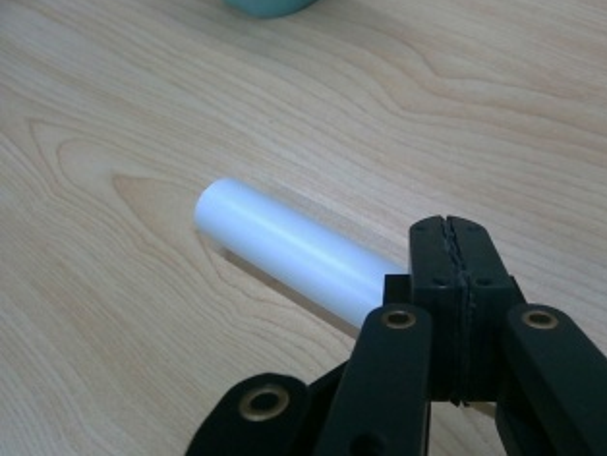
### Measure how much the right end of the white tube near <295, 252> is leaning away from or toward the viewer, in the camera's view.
Toward by 34 degrees.

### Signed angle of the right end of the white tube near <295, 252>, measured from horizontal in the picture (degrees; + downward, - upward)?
30

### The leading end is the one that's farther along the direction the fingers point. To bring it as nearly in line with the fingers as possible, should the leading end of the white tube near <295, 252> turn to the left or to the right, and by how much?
Turn it right by 61 degrees.

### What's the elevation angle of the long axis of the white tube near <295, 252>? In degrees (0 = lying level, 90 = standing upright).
2 degrees.

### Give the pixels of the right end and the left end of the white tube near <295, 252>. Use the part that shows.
<383, 303> and <199, 196>

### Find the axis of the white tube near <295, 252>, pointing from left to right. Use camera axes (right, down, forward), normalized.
(0.73, 0.42, -0.54)

